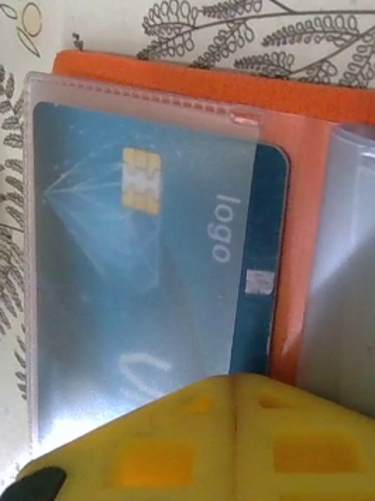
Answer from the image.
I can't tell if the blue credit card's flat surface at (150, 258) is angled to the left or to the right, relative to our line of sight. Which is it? Left.
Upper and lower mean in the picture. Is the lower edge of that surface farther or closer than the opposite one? Farther.
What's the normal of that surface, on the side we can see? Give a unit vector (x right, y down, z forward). x=-0.60, y=0.26, z=-0.75
